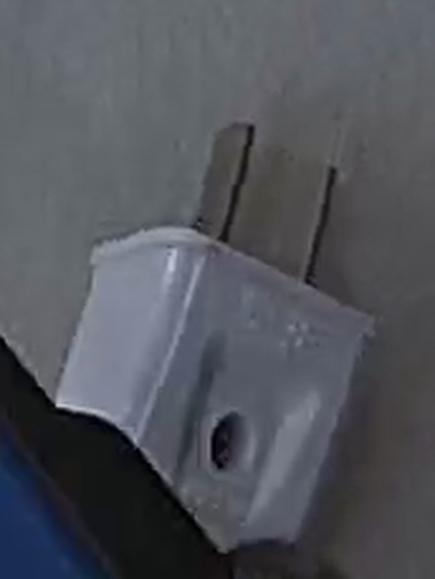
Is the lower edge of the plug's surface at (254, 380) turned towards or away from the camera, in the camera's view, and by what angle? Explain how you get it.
Normal (right, down, forward): (0.55, 0.01, -0.83)
Result: Away by 4°

